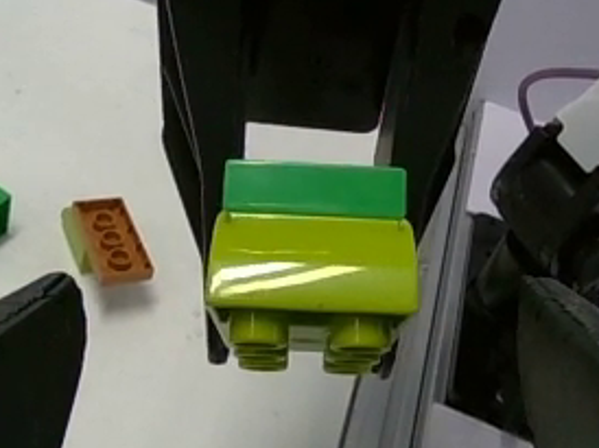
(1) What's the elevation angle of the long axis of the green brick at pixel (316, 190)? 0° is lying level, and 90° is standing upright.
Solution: 14°
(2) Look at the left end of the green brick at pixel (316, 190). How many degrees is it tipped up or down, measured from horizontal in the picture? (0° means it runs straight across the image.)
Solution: Up by 3°
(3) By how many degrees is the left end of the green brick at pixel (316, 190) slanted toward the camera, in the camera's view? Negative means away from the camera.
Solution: 2
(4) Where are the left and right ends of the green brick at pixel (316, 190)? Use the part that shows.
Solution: (225, 186) and (406, 195)
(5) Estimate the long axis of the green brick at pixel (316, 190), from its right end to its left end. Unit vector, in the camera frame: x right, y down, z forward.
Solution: x=-1.00, y=-0.05, z=-0.01
